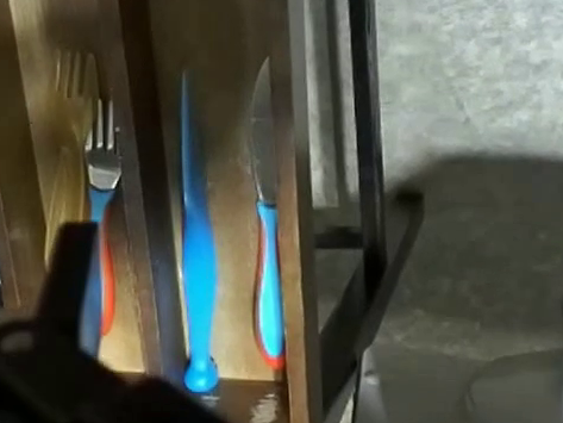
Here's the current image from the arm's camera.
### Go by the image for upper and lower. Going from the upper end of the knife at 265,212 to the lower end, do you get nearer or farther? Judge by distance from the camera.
Farther.

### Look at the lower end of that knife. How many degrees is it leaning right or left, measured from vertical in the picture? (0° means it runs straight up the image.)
2° right.

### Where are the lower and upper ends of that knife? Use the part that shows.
271,368 and 260,60

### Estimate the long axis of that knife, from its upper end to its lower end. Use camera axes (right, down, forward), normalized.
x=0.03, y=0.97, z=0.22

